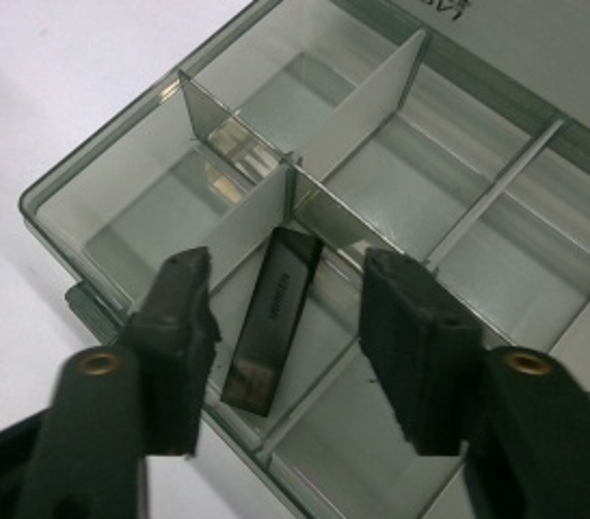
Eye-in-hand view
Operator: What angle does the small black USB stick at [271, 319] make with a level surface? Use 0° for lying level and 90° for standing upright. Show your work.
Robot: Ends: upper [299, 232]; lower [241, 410]
Axis, lower to upper (right, down, forward): (0.29, -0.91, 0.30)
Up: (0.04, -0.31, -0.95)
Result: 1 deg.
